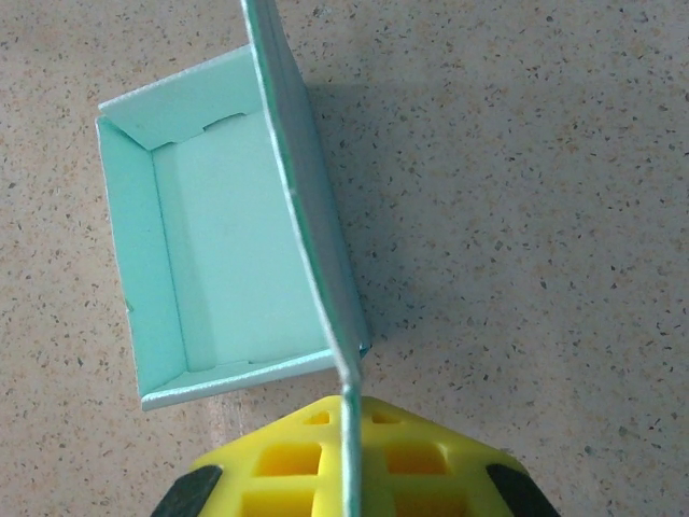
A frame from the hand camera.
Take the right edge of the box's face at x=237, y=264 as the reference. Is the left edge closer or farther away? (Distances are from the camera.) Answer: Farther away
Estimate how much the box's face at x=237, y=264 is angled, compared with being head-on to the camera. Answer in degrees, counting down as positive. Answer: -6
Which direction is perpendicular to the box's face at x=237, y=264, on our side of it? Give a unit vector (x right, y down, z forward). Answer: (-0.18, -0.11, -0.98)
